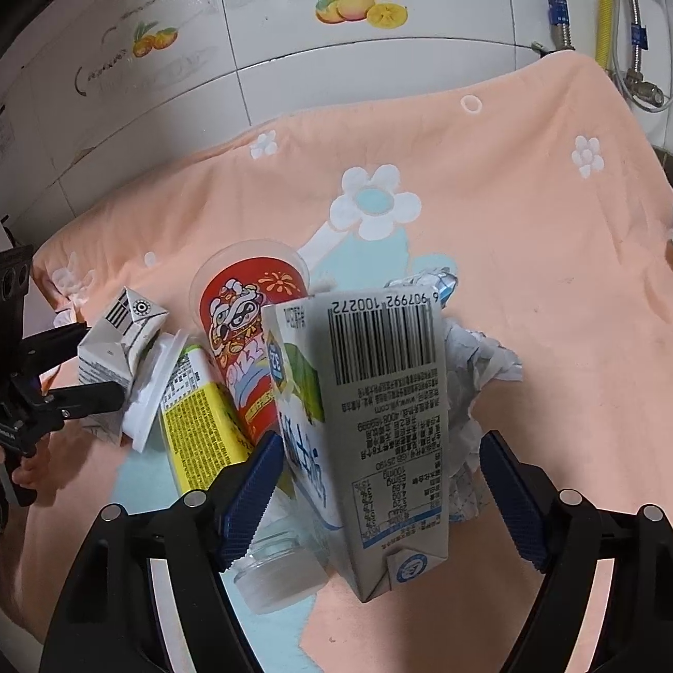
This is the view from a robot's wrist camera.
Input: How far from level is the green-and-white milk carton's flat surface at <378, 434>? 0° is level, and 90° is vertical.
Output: 56 degrees
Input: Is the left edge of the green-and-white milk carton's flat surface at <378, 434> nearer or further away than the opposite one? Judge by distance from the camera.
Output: nearer
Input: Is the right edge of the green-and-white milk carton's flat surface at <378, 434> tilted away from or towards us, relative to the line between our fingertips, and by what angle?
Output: away from us by 27 degrees
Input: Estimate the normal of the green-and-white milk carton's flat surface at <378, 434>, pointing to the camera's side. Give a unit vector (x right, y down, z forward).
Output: (0.33, 0.06, -0.94)
